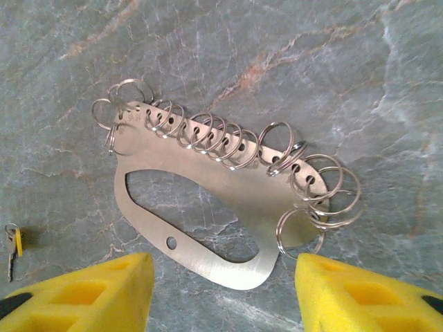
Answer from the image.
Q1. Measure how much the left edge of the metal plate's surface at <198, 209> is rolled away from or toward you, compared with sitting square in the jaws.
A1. away from me by 30 degrees

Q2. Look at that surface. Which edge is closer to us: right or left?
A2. the right edge

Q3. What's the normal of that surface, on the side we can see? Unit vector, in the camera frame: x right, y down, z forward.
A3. [-0.50, -0.01, -0.86]

